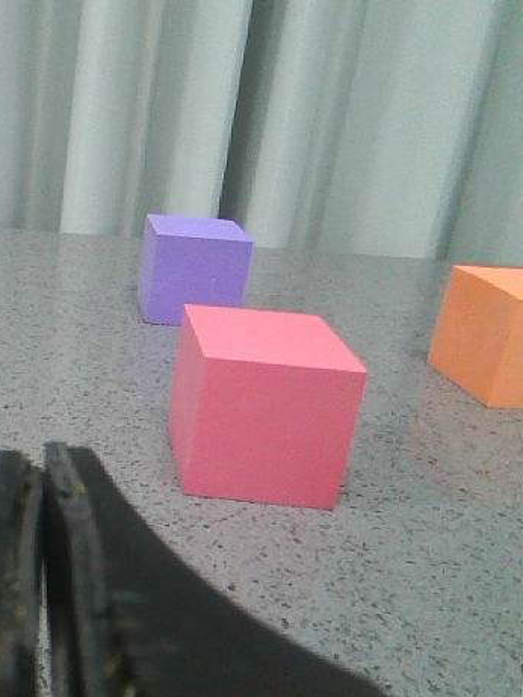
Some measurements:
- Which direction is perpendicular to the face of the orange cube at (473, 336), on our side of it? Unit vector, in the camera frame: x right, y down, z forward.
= [-0.92, -0.03, -0.38]
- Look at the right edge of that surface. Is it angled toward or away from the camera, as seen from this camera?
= toward
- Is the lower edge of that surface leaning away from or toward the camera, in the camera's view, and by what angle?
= toward by 3°
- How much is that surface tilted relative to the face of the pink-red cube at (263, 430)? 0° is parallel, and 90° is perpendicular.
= 80°
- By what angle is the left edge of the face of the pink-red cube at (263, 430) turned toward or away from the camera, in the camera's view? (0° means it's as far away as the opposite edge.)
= toward by 11°
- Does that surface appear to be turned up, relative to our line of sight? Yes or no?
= no
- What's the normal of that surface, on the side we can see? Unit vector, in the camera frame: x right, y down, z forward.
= [0.18, 0.37, -0.91]
